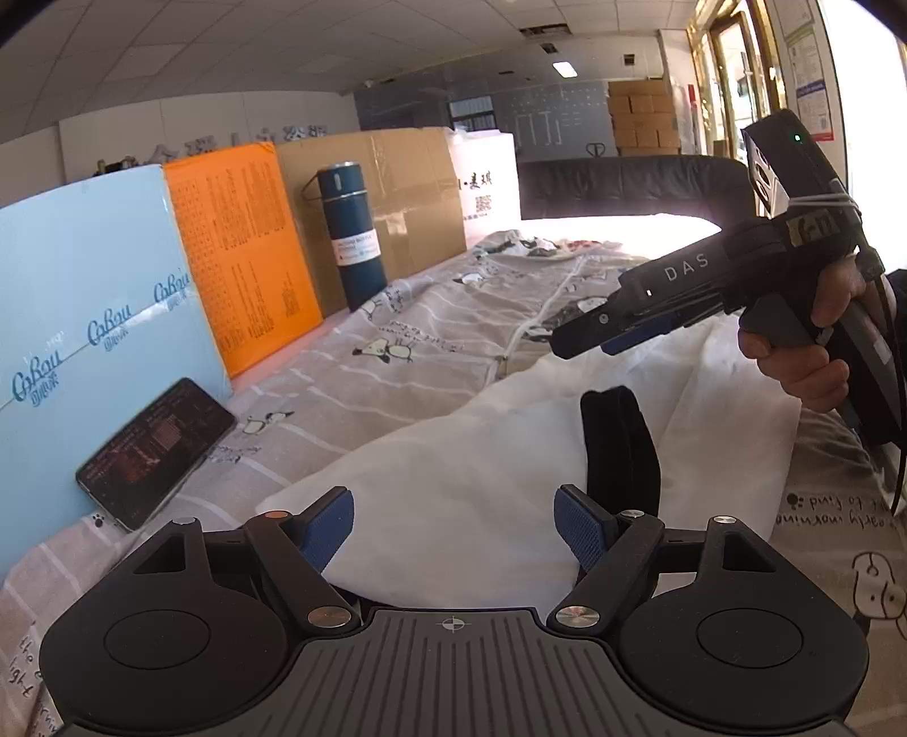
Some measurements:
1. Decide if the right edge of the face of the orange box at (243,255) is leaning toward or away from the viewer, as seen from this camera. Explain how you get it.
Normal (right, down, forward): [0.83, 0.08, -0.56]
Result: away
